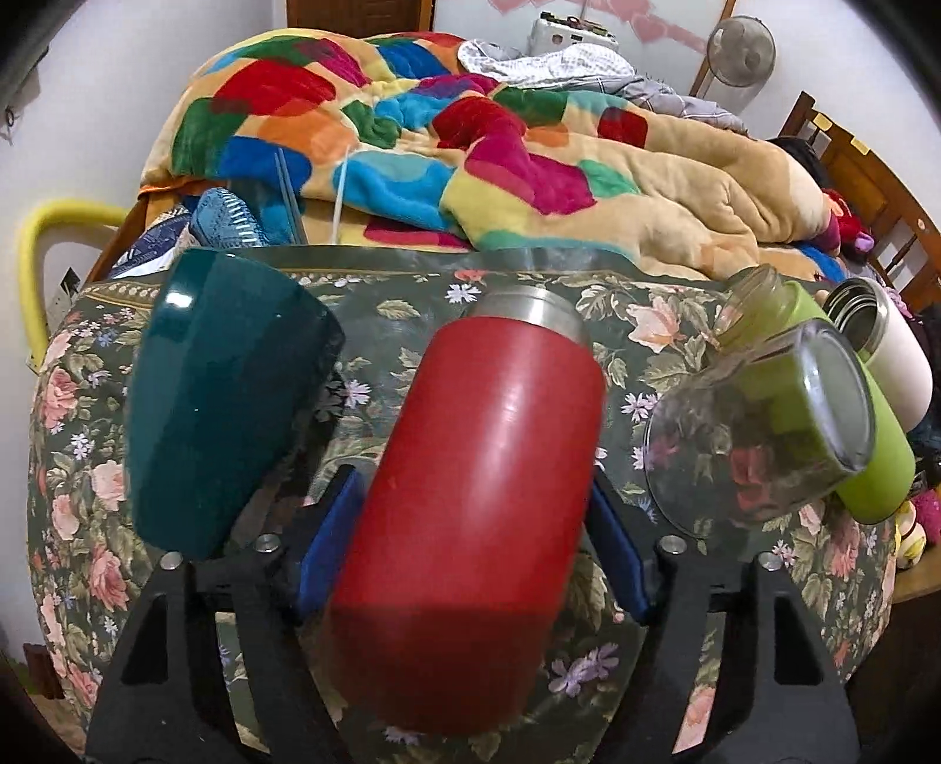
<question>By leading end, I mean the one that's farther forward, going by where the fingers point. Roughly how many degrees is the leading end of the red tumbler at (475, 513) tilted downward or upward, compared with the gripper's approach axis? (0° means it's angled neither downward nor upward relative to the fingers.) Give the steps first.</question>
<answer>Ends: upper (549, 291); lower (389, 723)
Axis, lower to upper (right, down, forward): (0.34, -0.86, 0.39)
Fingers: (-0.01, -0.27, 0.96)
Result: up by 50 deg</answer>
